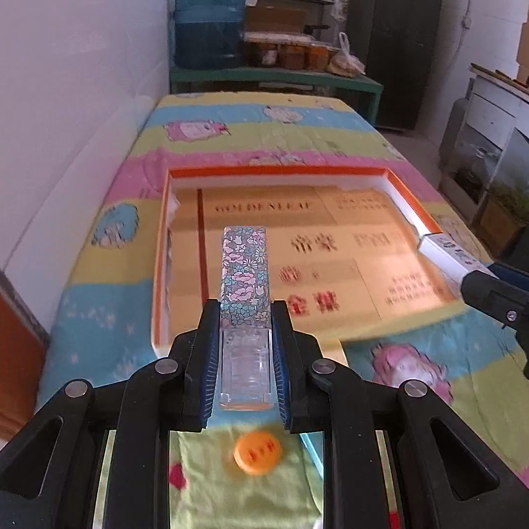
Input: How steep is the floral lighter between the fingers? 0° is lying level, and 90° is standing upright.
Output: 12°
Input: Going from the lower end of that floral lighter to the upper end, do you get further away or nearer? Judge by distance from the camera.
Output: further away
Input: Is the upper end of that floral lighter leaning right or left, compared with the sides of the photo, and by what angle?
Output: 0°
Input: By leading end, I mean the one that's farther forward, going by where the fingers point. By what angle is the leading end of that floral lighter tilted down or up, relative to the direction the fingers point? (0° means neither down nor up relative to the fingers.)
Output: 38° up
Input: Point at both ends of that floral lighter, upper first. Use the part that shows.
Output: (246,226) and (245,410)
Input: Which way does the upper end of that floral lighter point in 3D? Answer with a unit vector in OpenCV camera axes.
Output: [-0.03, -0.86, 0.51]
